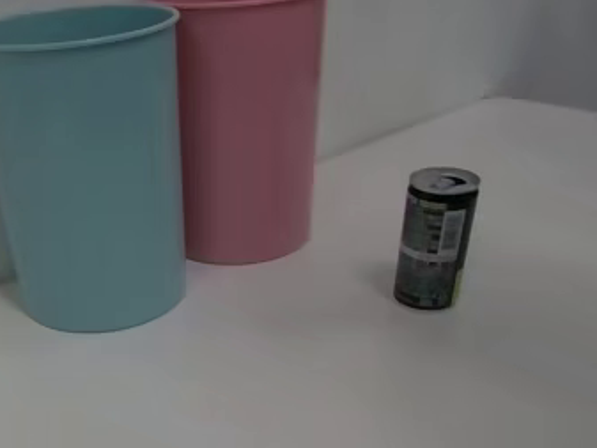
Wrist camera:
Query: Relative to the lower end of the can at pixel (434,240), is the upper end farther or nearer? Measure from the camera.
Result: Nearer.
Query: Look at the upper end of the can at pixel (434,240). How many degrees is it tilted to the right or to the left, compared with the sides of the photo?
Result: Right by 10 deg.
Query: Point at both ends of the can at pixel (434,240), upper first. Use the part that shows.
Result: (447,167) and (421,309)
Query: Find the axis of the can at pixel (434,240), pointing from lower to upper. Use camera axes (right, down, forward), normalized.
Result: x=0.06, y=-0.97, z=-0.23
